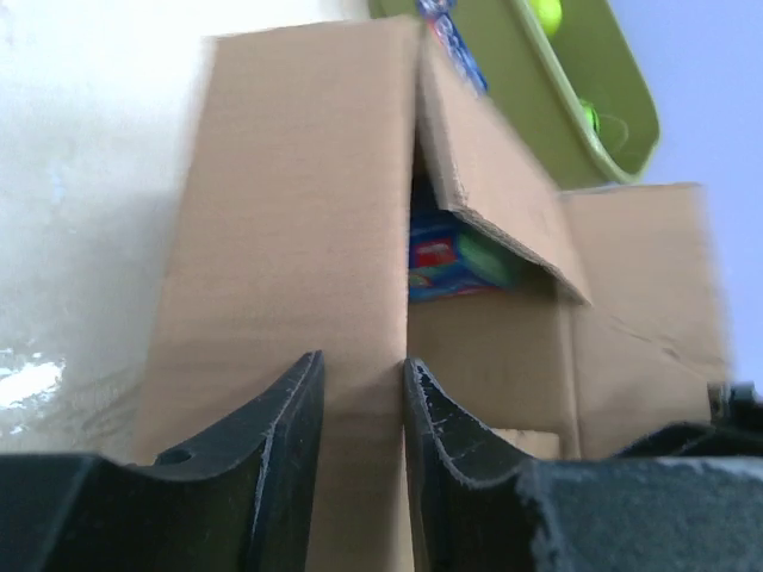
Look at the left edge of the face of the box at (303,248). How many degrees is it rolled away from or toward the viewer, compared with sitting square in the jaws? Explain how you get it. Normal (right, down, forward): (-0.09, -0.28, -0.96)
Line between the fingertips: (1.00, 0.00, 0.00)
Result: 5 degrees away
